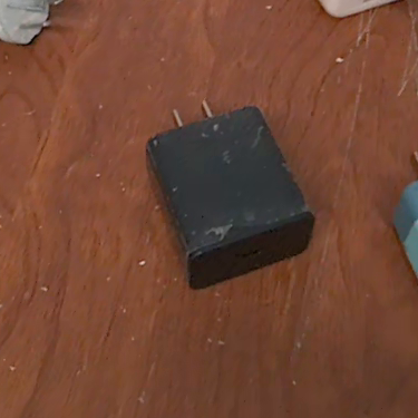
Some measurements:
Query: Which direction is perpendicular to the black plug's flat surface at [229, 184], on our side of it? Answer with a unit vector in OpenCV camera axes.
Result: [0.02, -0.50, -0.86]
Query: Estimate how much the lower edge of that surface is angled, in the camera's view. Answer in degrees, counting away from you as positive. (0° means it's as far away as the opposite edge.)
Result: -32
